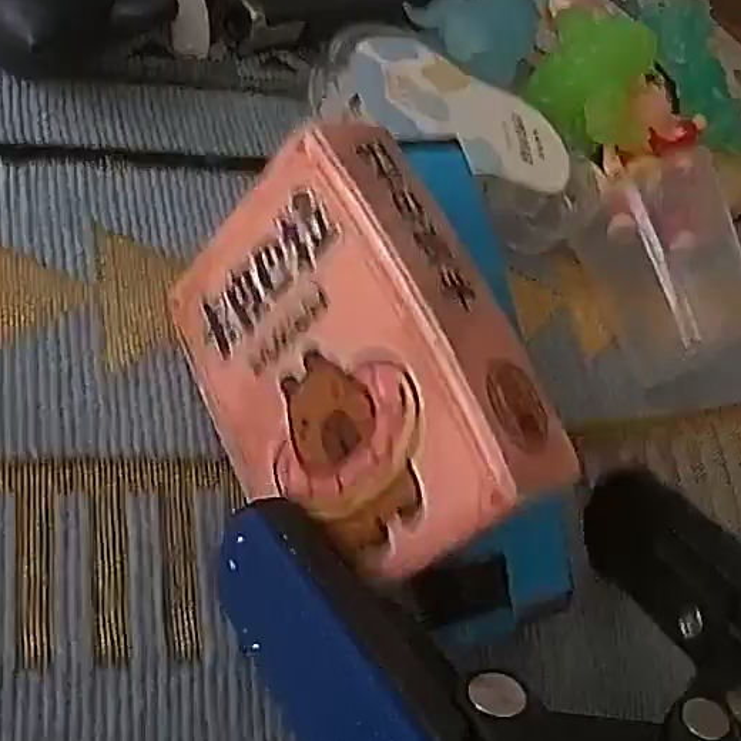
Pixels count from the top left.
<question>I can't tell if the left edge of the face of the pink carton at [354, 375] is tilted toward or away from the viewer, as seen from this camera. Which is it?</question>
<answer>Away.</answer>
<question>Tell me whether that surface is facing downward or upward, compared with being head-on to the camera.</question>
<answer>Down.</answer>
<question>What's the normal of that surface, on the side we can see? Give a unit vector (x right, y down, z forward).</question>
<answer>[-0.57, 0.11, -0.81]</answer>
